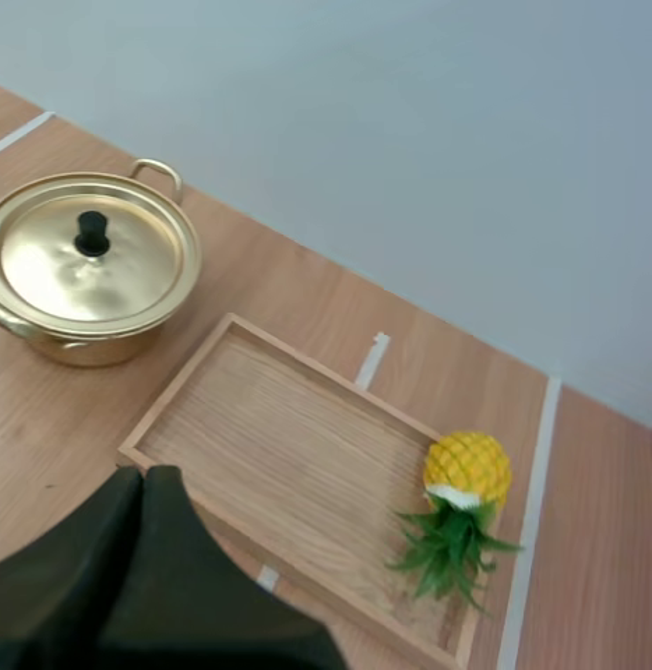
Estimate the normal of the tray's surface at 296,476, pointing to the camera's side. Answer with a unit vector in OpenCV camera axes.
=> [0.33, -0.58, -0.74]
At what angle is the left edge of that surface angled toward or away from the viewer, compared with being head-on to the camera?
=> Toward by 19 degrees.
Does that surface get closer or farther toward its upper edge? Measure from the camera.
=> Farther.
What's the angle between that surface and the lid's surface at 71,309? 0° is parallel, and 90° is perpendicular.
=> 0 degrees.
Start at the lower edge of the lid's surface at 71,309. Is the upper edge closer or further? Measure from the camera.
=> Further.
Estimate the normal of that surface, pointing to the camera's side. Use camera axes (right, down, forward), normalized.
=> [0.32, -0.58, -0.74]
